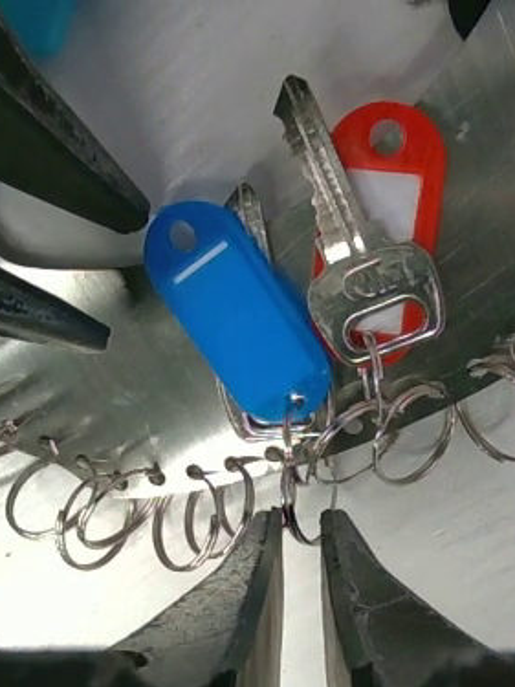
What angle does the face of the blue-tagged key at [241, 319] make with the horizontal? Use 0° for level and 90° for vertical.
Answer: 5 degrees
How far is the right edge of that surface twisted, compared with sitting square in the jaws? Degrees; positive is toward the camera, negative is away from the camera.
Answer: 11
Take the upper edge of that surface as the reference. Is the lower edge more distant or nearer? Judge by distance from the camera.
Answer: more distant
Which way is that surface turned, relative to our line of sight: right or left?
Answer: left
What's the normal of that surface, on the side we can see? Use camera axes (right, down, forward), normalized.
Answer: (-0.25, 0.20, -0.95)
